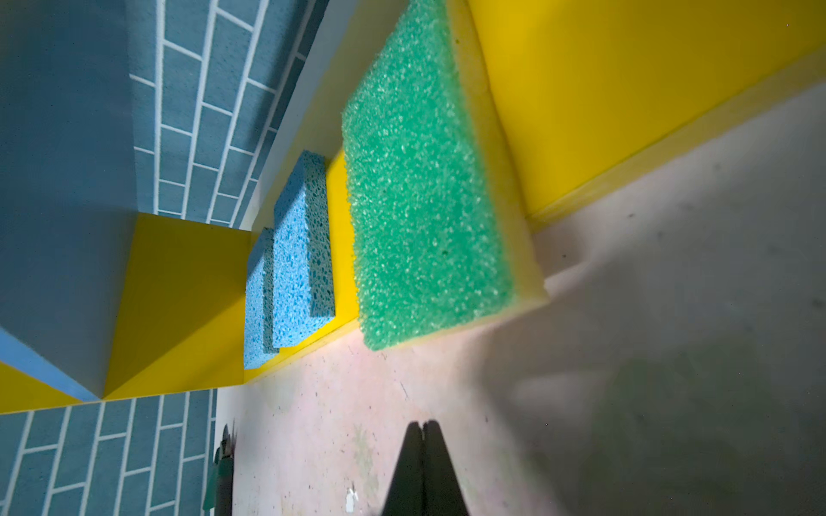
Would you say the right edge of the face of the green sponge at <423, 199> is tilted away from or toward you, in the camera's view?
toward
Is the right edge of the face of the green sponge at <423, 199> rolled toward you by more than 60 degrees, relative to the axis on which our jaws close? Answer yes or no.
no
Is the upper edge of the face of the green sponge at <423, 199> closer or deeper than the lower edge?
deeper
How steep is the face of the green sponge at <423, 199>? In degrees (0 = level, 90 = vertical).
2 degrees
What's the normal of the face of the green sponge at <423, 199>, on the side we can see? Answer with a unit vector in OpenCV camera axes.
x=-0.75, y=-0.12, z=-0.65
